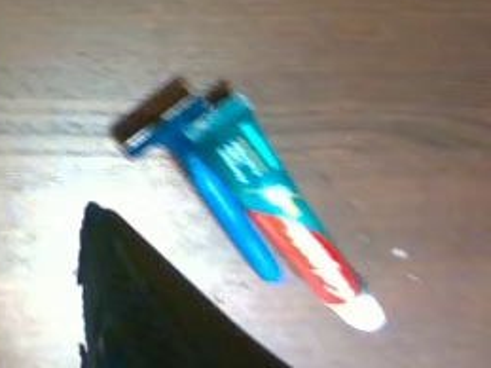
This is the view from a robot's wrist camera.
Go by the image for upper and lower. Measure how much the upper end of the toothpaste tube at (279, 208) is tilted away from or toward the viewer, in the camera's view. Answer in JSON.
{"direction": "toward", "degrees": 42}

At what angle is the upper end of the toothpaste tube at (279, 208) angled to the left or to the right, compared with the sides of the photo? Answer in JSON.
{"direction": "left", "degrees": 36}

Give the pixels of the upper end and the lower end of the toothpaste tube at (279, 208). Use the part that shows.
(205, 106) and (370, 331)

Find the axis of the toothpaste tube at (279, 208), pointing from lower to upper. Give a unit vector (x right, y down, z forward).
[-0.42, -0.67, -0.61]

